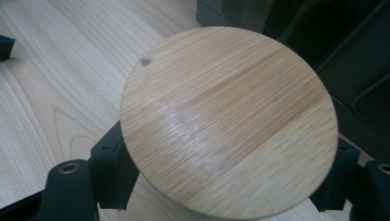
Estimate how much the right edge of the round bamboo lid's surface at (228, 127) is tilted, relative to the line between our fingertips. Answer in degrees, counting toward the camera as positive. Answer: -1
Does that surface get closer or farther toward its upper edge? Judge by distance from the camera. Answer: farther
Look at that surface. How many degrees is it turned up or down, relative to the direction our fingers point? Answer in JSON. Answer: {"direction": "up", "degrees": 45}
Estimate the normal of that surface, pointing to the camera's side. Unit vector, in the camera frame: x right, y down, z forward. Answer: x=0.03, y=-0.46, z=-0.89
